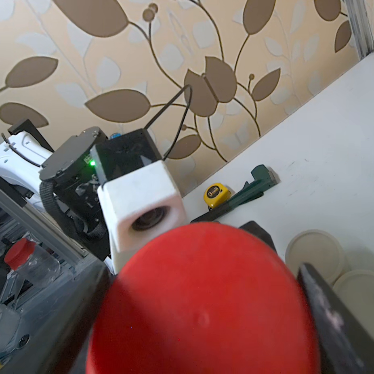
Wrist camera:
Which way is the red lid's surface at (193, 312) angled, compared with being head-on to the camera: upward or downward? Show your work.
Normal (right, down, forward): x=-0.18, y=-0.56, z=-0.81
Result: upward
